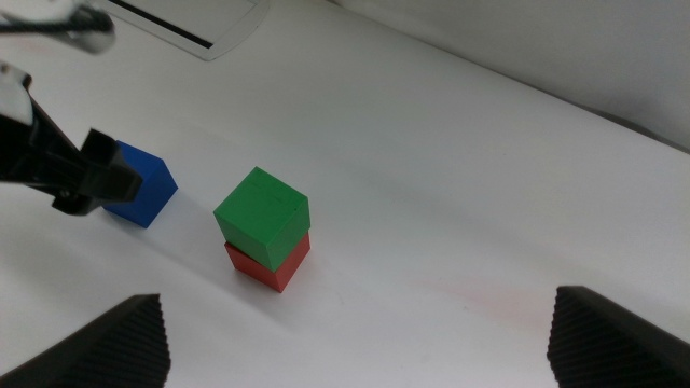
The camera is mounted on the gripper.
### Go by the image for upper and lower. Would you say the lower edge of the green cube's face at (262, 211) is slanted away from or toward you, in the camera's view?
Toward

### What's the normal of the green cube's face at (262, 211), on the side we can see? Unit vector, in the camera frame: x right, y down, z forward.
[0.04, -0.45, -0.89]

